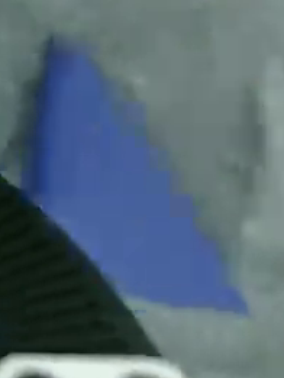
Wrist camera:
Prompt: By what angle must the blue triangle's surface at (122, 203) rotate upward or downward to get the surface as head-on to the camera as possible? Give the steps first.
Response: Normal (right, down, forward): [0.44, 0.40, -0.81]
Result: turn it up by 27°

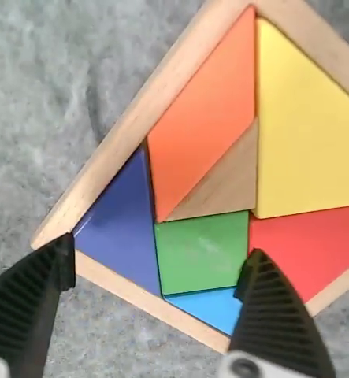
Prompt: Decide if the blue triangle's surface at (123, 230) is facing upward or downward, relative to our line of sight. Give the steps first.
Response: Normal (right, down, forward): [0.15, 0.43, -0.89]
Result: down

